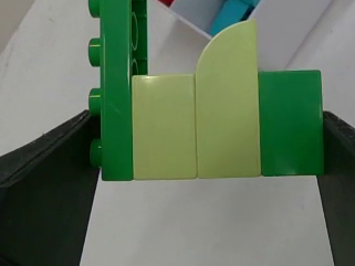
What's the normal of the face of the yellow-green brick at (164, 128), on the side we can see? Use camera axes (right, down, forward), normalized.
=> x=-0.15, y=0.00, z=-0.99
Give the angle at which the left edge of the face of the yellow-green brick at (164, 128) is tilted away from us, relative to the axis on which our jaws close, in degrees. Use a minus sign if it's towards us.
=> 3
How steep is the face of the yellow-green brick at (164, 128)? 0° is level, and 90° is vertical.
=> 33°.
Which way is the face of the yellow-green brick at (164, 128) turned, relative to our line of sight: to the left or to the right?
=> To the left.
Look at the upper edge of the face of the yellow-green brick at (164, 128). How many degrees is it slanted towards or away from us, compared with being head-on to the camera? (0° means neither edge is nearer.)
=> Away from us by 1°.
